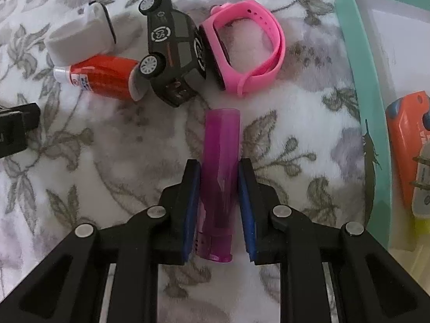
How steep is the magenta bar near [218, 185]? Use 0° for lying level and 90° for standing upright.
2 deg
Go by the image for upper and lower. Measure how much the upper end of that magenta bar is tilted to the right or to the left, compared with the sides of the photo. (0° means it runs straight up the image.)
right by 5 deg
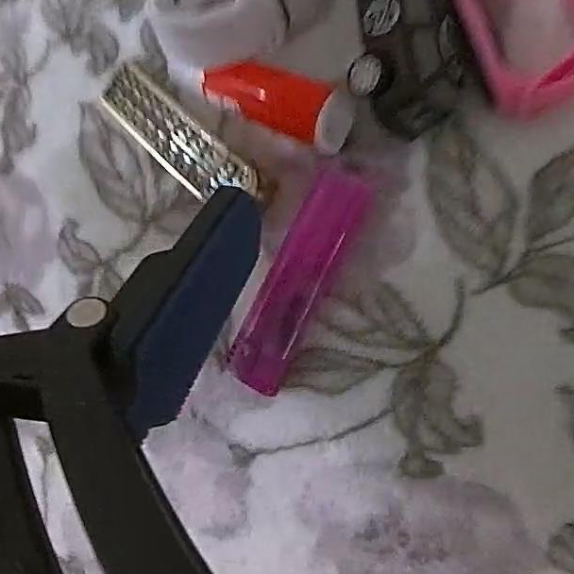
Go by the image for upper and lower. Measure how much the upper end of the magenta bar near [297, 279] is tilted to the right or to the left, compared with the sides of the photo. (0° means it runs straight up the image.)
right by 26 deg
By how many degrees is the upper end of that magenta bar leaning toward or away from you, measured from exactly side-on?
toward by 7 deg
